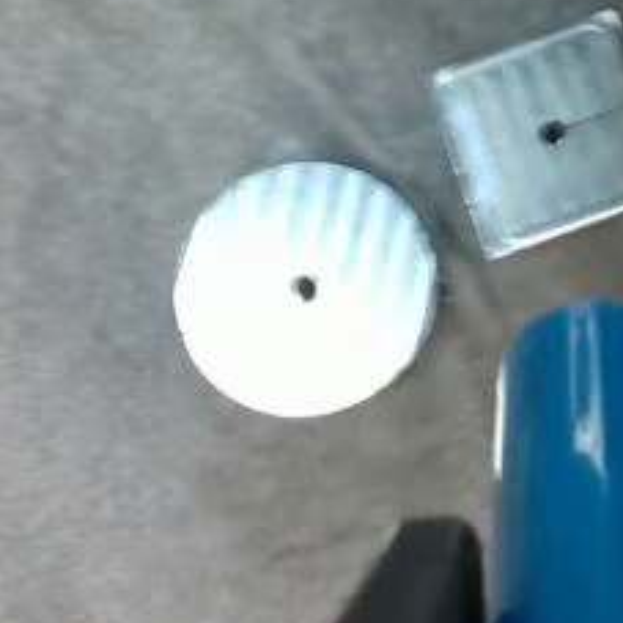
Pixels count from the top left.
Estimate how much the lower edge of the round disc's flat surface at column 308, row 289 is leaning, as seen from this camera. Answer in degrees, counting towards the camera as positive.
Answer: 2
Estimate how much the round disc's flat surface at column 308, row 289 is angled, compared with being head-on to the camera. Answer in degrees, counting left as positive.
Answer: 4
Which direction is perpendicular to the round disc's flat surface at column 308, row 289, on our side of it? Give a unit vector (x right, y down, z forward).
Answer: (-0.07, -0.03, -1.00)
